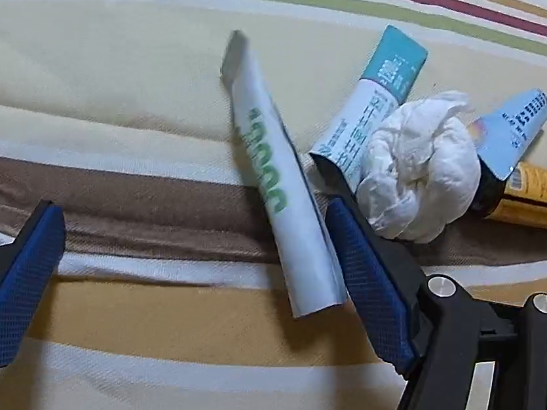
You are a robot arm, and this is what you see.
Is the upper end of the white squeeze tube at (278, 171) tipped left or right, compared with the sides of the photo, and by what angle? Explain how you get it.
Ends: upper (225, 35); lower (325, 309)
Result: Left by 20°.

